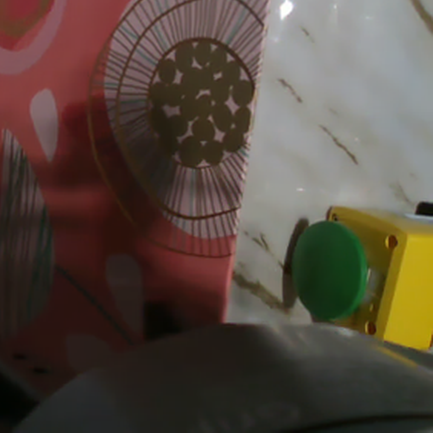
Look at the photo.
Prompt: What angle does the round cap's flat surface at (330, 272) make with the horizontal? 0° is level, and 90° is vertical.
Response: 86°.

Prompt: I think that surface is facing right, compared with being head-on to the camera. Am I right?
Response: No.

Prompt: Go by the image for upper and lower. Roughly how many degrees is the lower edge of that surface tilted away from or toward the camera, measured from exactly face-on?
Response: 4° toward.

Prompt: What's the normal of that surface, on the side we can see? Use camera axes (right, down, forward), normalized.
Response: (-0.81, -0.09, -0.58)

